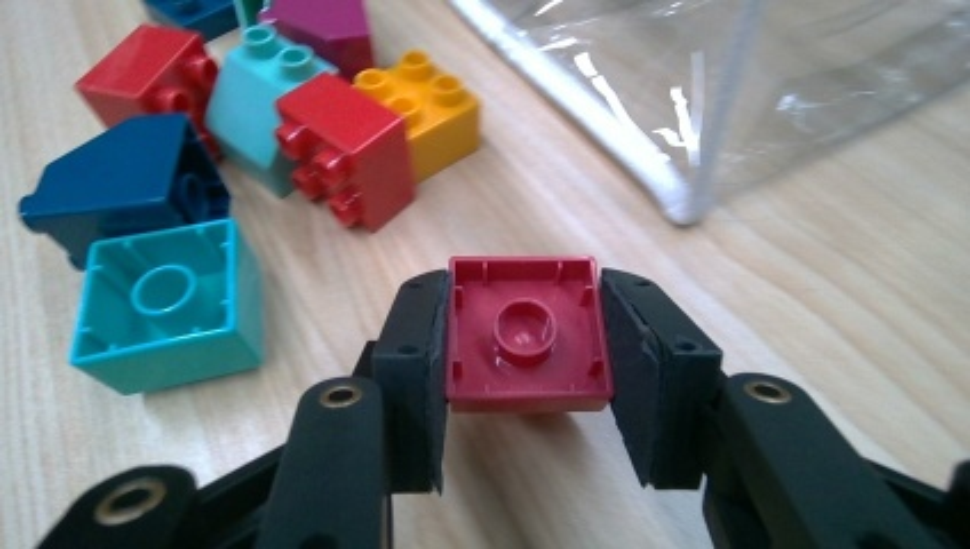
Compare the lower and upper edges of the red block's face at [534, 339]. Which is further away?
upper
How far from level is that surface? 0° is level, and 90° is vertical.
5 deg
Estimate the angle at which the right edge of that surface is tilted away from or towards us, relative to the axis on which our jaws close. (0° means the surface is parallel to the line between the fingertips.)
2 deg towards
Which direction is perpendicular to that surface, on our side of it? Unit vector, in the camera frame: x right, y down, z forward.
(-0.02, -0.59, -0.80)
